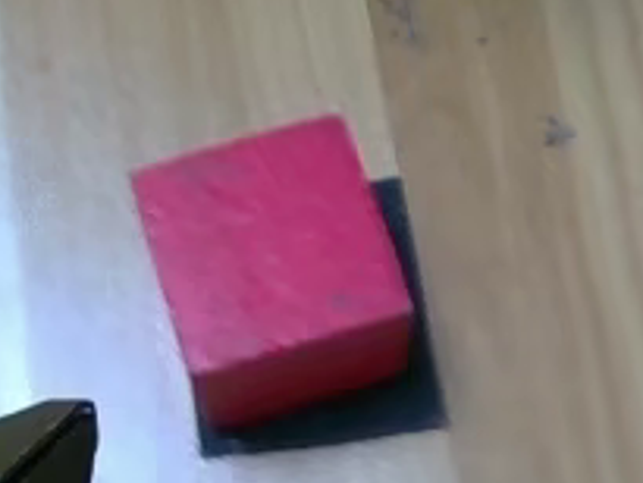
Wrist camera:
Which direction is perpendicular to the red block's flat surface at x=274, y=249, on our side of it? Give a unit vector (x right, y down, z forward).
[0.01, -0.35, -0.94]

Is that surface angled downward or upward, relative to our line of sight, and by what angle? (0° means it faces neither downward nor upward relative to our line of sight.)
up by 20 deg

